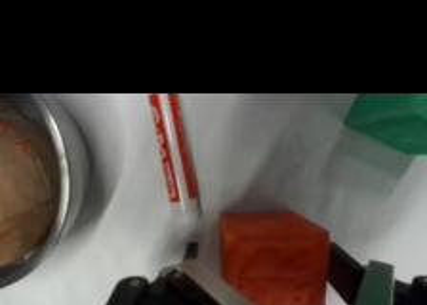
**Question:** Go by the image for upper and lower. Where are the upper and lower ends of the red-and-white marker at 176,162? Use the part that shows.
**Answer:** 160,93 and 190,223

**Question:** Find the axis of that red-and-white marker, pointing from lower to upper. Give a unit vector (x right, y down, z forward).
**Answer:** (-0.19, -0.98, 0.05)

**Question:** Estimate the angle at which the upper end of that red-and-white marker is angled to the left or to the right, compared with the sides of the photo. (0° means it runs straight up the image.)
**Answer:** 13° left

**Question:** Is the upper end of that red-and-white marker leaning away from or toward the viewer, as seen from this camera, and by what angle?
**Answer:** 2° away

